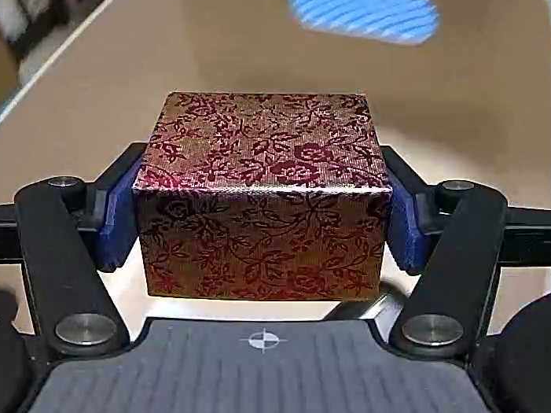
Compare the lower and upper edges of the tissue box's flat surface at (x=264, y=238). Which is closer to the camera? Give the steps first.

Normal (right, down, forward): [0.00, 0.58, -0.81]
Result: the upper edge

